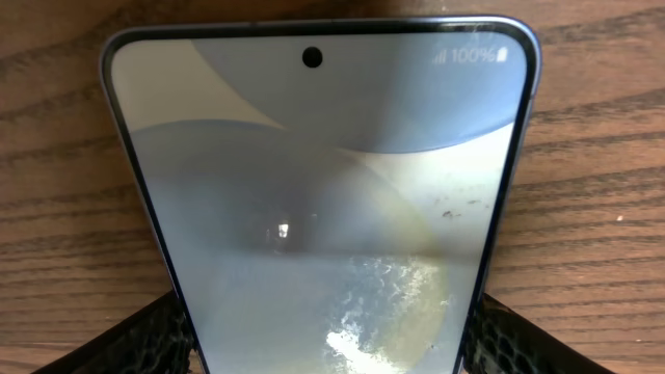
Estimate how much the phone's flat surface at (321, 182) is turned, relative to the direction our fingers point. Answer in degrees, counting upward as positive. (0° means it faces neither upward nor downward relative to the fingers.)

0

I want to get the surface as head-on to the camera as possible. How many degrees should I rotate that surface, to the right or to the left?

turn it right by 4°

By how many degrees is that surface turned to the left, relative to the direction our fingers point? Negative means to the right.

2

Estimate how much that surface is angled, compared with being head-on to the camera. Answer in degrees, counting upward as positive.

-26

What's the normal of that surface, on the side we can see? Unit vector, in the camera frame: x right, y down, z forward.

[-0.04, 0.44, -0.89]

